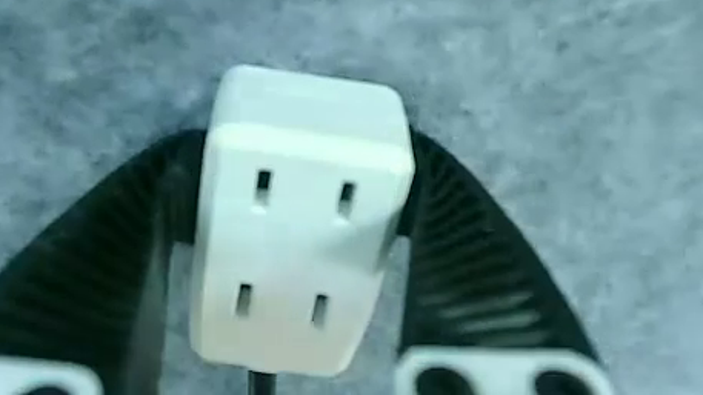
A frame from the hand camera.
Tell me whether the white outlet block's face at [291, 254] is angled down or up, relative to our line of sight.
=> down
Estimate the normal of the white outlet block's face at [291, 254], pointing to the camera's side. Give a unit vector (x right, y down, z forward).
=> x=0.09, y=0.67, z=-0.74
